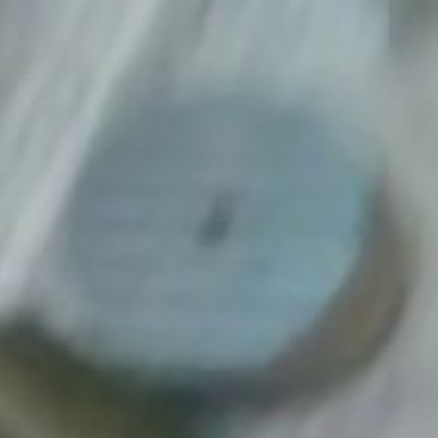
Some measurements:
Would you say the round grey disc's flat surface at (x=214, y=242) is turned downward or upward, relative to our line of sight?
Up
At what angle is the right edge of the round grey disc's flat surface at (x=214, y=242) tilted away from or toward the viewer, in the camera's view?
Toward by 20°
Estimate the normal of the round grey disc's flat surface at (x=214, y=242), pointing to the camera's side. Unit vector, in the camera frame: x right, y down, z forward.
(-0.32, -0.31, -0.90)
